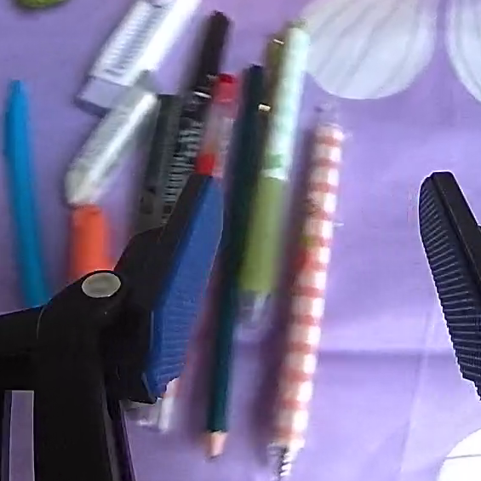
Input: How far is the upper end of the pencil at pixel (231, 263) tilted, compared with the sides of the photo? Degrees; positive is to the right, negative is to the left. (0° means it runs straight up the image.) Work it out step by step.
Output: Ends: upper (256, 65); lower (213, 457)
Result: 6
